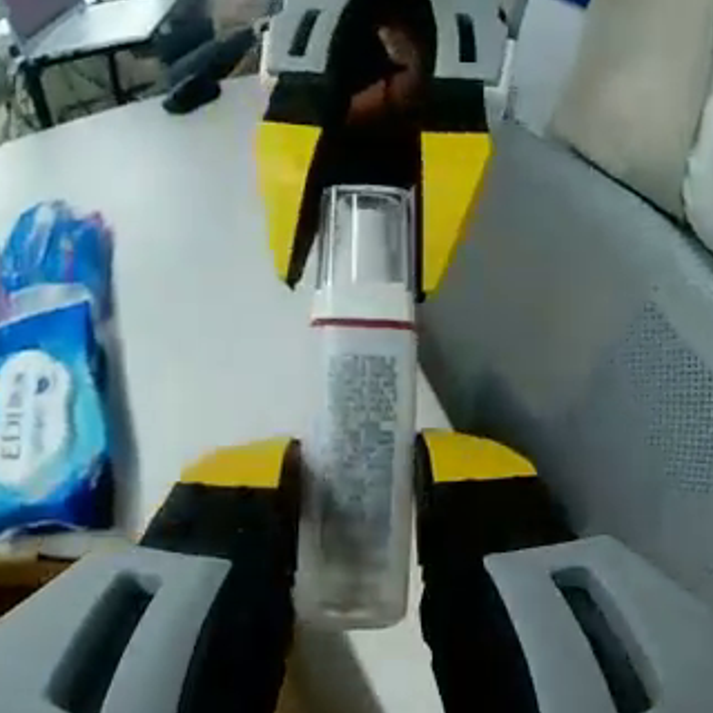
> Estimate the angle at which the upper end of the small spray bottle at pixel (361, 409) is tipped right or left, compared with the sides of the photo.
3 degrees right.
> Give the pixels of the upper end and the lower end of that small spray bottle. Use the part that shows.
(371, 186) and (350, 627)
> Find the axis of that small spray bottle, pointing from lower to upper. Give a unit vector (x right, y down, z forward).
x=0.05, y=-0.97, z=0.22
